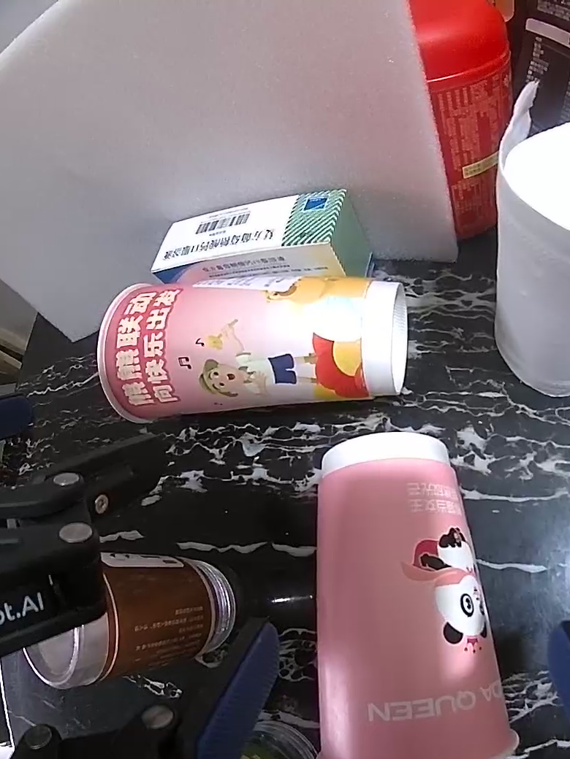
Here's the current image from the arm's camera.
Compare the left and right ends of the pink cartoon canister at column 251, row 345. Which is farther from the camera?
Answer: left
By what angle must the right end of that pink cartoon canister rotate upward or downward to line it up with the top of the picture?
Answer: turn it down by 5 degrees
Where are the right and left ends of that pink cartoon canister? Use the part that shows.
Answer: column 406, row 339 and column 98, row 365
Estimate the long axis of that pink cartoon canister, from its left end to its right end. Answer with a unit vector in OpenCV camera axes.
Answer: x=0.95, y=-0.03, z=-0.32
